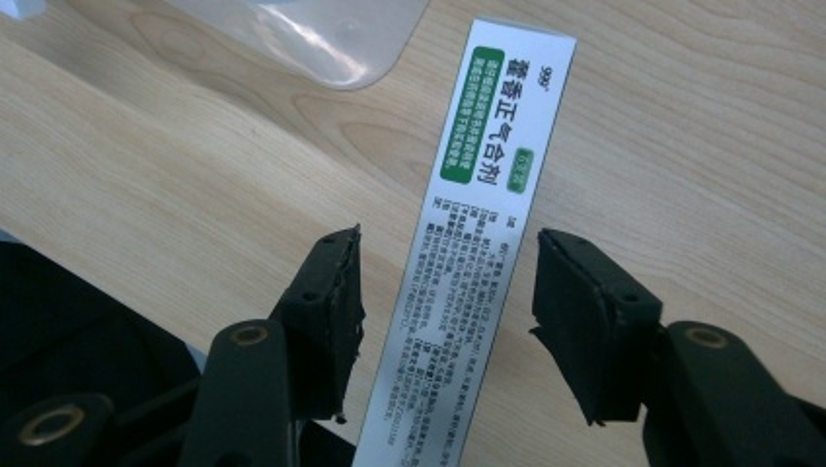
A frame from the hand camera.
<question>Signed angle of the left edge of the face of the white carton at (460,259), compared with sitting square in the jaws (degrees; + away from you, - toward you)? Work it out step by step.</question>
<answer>Normal (right, down, forward): (-0.12, 0.01, -0.99)
Line between the fingertips: (1.00, 0.01, 0.01)
Result: 7</answer>
